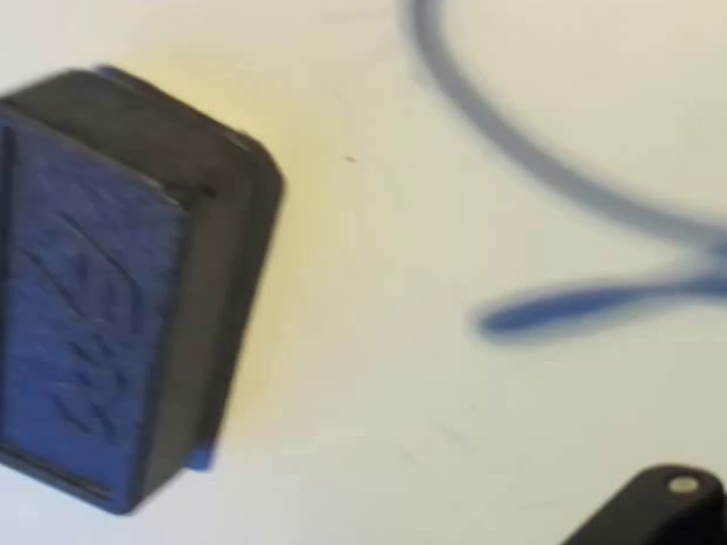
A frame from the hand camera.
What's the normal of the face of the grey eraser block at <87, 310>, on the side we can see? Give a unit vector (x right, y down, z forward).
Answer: x=-0.50, y=0.45, z=-0.74
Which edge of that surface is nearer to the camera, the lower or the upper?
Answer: the upper edge
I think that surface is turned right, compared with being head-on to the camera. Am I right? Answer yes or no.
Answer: no
